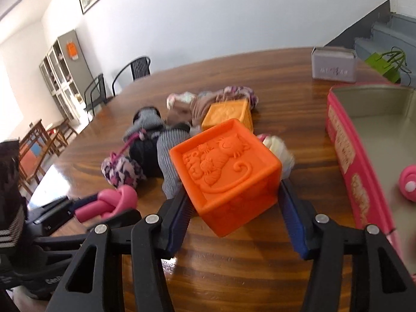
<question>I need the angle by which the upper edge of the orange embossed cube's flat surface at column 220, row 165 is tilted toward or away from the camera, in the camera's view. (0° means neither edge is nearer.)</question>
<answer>38° away.</answer>
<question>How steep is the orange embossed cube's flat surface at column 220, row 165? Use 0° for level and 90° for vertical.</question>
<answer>7°.</answer>
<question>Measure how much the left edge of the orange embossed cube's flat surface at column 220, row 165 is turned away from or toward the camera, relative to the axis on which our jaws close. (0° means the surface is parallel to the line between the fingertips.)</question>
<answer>8° away.</answer>
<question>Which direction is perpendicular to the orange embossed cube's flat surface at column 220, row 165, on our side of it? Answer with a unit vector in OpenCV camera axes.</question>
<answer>(-0.24, -0.64, -0.73)</answer>
